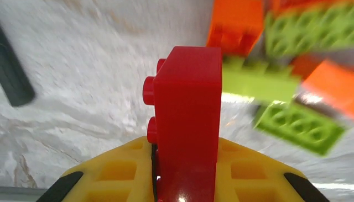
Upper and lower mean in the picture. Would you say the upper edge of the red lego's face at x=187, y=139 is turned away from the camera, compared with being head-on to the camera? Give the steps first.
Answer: Normal (right, down, forward): x=-0.14, y=0.49, z=-0.86
Result: no
